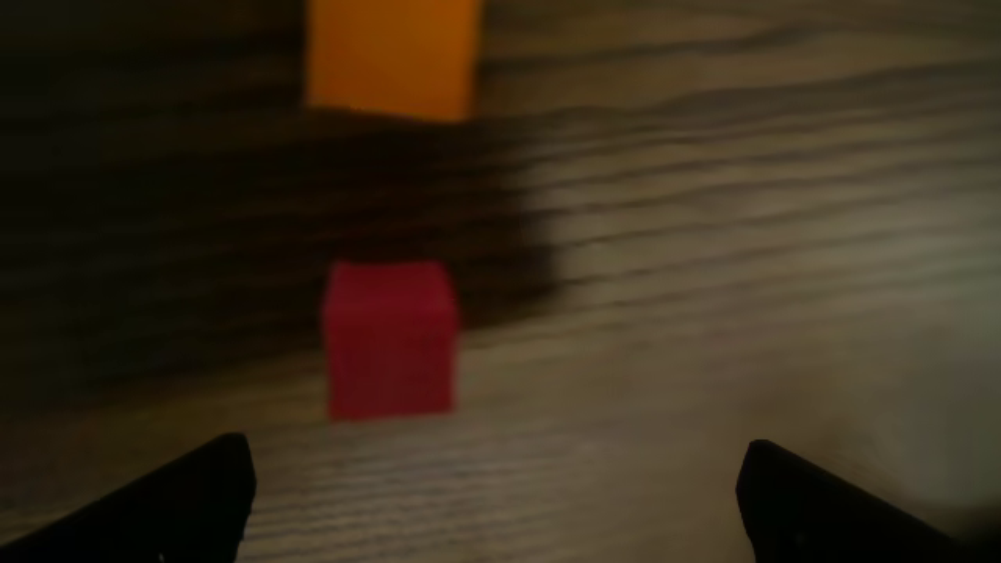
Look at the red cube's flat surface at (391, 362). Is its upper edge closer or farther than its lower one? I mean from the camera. closer
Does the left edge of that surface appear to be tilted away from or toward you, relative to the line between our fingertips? toward me
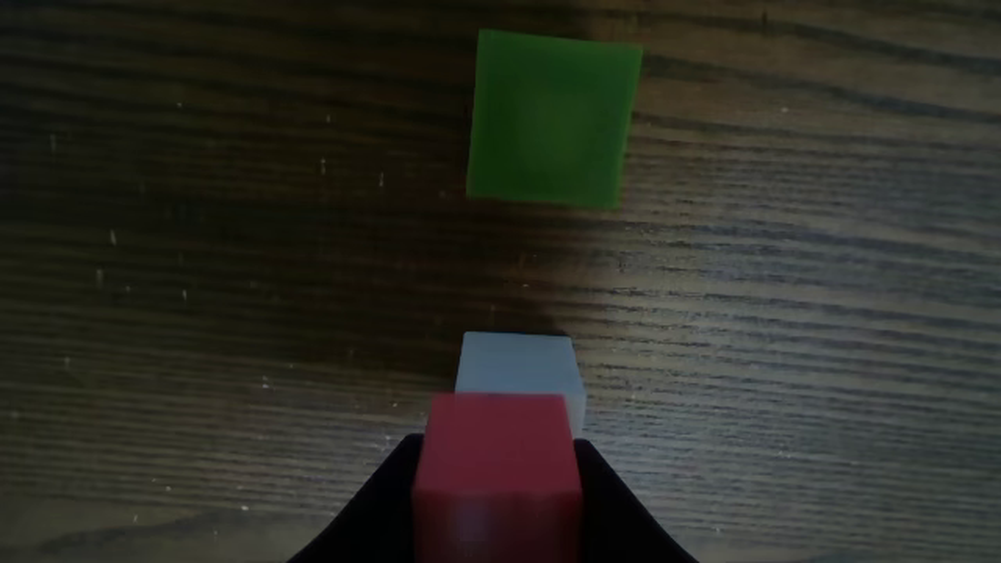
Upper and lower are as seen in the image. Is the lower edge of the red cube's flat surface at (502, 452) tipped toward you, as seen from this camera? yes
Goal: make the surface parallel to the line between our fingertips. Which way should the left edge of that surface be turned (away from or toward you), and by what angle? 0 degrees
